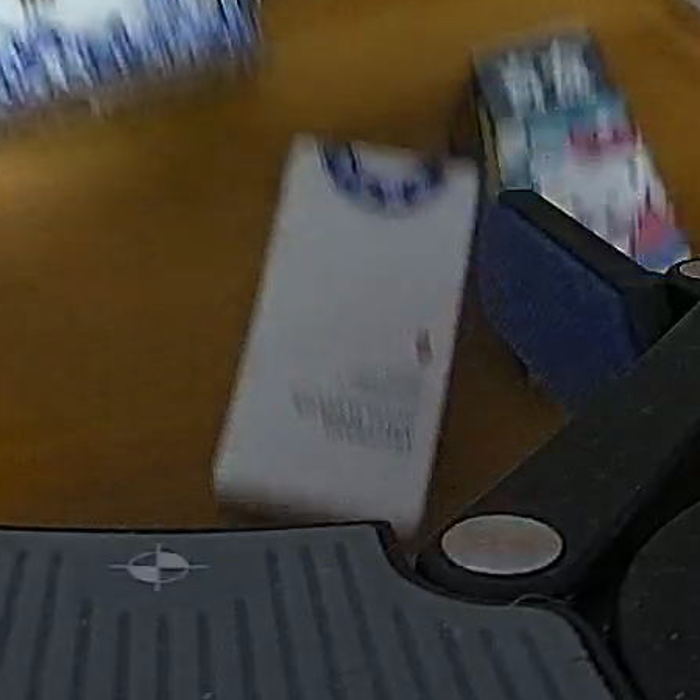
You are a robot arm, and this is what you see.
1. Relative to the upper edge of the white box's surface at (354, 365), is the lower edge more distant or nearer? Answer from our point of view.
Nearer.
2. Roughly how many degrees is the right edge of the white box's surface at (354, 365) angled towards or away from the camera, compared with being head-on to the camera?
Away by 4°.
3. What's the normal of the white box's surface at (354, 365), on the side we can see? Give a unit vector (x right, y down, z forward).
[0.06, -0.29, -0.96]
